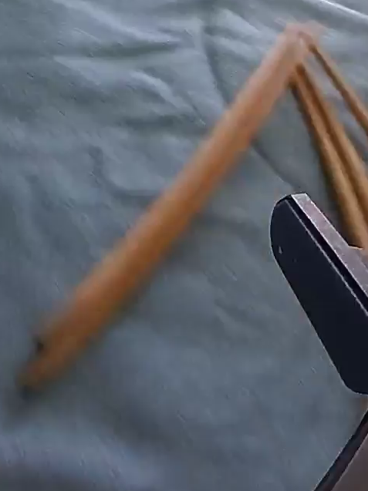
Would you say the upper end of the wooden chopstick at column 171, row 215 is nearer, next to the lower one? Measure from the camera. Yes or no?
no

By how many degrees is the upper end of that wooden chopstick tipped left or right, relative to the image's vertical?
right by 39 degrees

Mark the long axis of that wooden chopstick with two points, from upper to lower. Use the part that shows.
column 303, row 28 and column 18, row 383

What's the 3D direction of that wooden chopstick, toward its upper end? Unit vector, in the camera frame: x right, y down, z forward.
x=0.50, y=-0.69, z=0.52

